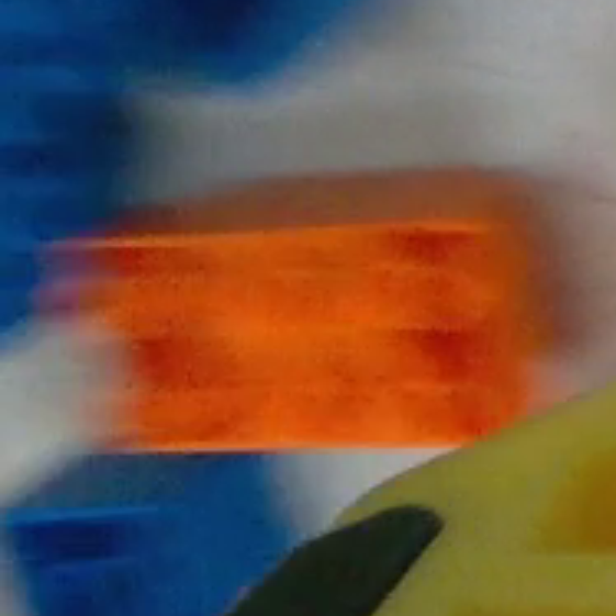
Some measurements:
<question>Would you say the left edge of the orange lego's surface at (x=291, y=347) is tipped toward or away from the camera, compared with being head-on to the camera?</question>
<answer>Away</answer>
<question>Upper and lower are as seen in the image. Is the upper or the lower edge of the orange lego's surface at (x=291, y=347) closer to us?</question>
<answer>Upper</answer>
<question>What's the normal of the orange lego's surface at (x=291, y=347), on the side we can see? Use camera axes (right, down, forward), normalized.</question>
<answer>(-0.61, 0.40, -0.68)</answer>
